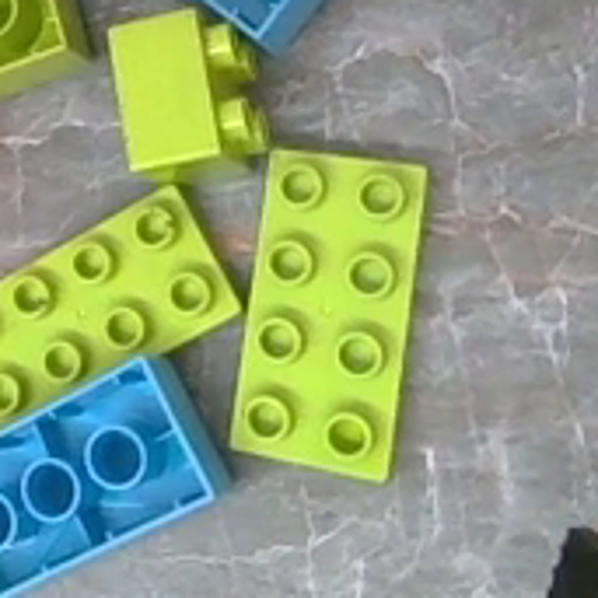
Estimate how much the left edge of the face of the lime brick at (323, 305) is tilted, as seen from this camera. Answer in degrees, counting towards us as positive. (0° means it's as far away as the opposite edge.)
-9

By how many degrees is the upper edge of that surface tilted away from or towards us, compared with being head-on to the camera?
3 degrees away

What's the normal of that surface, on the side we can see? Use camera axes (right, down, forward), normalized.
(-0.17, -0.05, -0.98)

